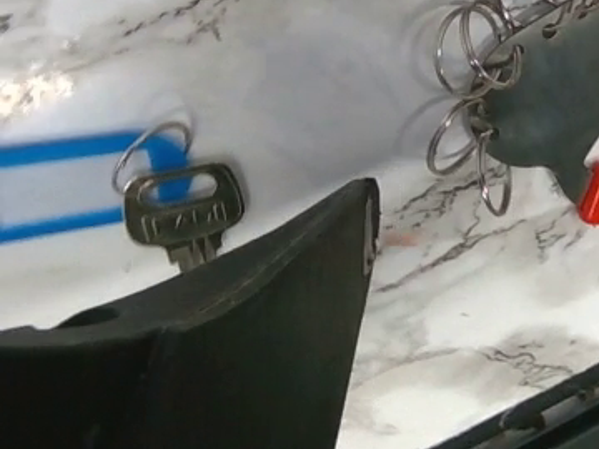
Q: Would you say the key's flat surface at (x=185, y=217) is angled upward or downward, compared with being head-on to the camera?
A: Downward
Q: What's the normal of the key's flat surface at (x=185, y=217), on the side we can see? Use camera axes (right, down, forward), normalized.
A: [0.20, 0.54, -0.82]
